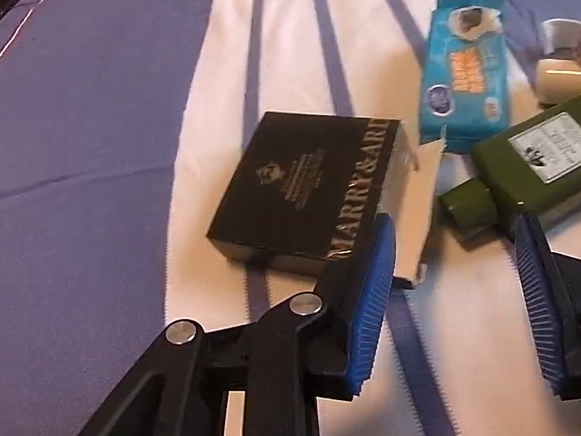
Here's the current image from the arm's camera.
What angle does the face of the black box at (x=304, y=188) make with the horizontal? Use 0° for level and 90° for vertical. 6°
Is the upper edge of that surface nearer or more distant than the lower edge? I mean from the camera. more distant
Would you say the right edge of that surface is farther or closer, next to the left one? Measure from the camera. closer
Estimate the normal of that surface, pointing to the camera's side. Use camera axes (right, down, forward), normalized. (-0.41, -0.51, -0.76)
